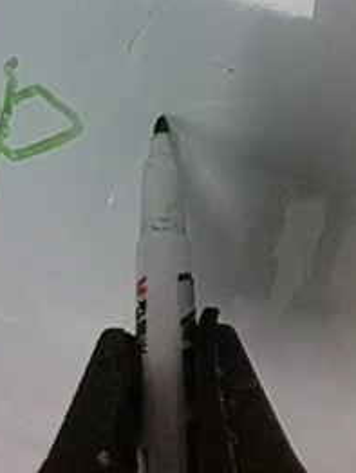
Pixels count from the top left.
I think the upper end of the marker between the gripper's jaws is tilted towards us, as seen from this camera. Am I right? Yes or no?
no
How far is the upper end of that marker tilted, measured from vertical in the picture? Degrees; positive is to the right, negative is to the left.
0
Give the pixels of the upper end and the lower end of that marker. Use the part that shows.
(165, 116) and (164, 472)
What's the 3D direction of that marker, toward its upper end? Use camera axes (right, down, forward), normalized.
x=-0.02, y=-0.63, z=0.78
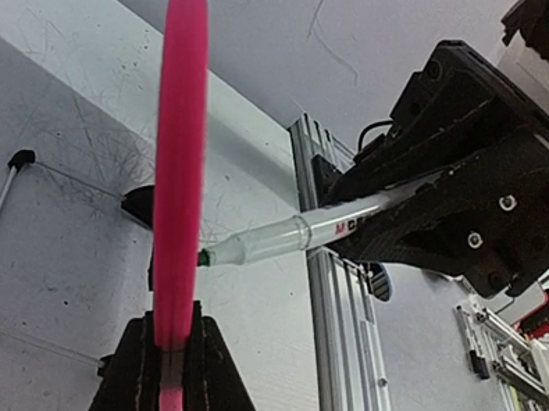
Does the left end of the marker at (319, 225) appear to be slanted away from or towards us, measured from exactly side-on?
towards
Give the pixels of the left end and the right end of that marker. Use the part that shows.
(199, 263) and (437, 179)
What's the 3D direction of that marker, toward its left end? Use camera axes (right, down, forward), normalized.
x=-0.81, y=0.22, z=-0.55
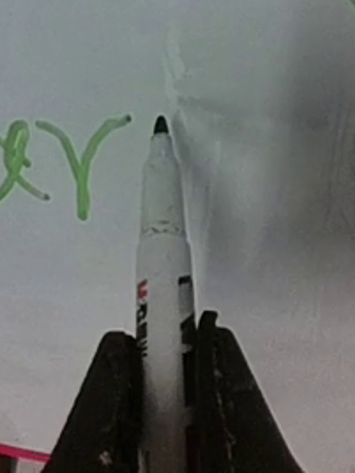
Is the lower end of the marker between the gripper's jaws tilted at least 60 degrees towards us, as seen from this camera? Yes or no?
no
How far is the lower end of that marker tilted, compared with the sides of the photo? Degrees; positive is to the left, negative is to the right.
-2
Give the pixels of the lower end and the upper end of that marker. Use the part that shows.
(171, 472) and (159, 117)
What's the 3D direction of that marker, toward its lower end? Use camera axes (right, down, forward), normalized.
x=0.04, y=0.72, z=-0.69
